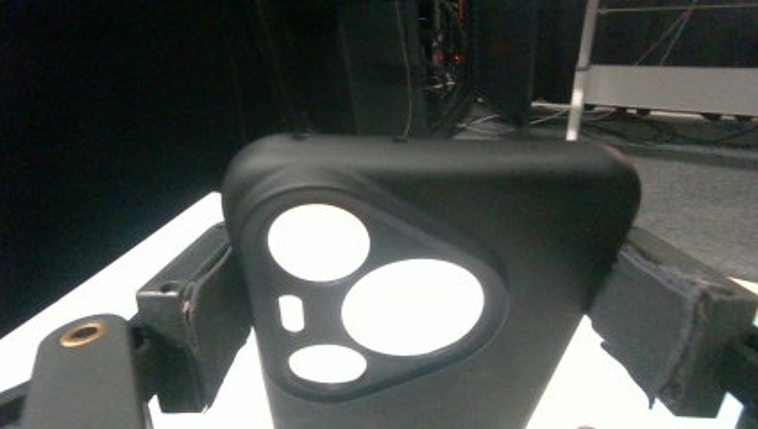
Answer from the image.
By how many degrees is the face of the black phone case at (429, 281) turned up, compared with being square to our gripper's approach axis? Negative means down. -9
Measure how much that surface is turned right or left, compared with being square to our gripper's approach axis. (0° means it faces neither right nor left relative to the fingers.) 4° right
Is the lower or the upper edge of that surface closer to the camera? upper
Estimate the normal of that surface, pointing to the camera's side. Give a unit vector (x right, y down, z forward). [0.07, 0.45, -0.89]
